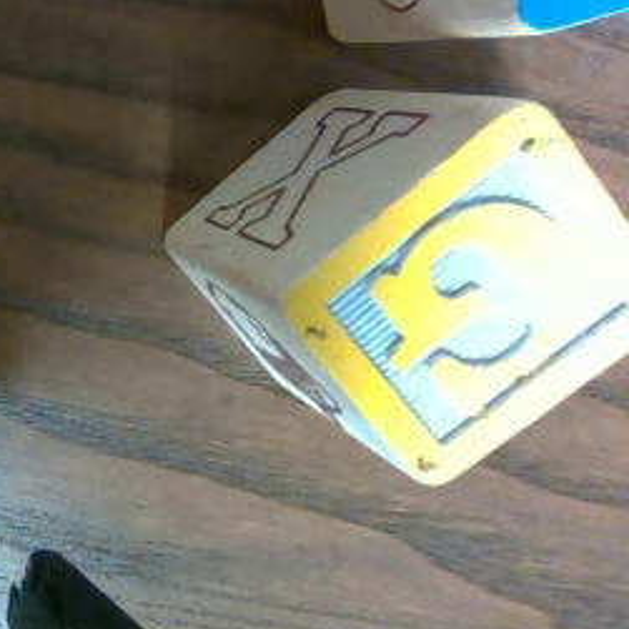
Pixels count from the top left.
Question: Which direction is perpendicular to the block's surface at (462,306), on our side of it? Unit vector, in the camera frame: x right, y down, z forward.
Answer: (0.49, 0.29, -0.82)

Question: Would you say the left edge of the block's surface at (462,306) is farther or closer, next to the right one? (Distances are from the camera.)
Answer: closer

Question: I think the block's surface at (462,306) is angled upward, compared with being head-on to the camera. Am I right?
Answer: nope

